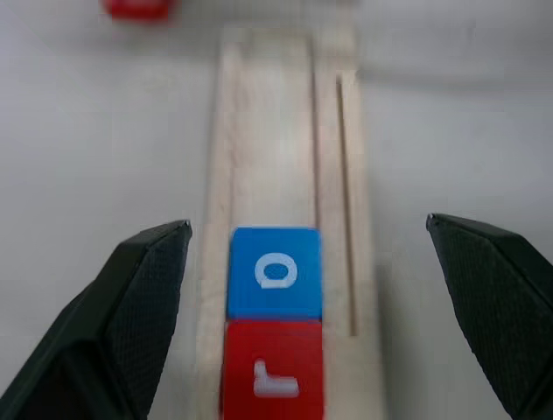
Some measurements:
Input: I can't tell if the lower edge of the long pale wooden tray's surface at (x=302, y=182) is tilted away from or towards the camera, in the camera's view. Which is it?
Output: towards
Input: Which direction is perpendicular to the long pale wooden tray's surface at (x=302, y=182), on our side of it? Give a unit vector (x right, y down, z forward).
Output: x=-0.03, y=-0.36, z=-0.93
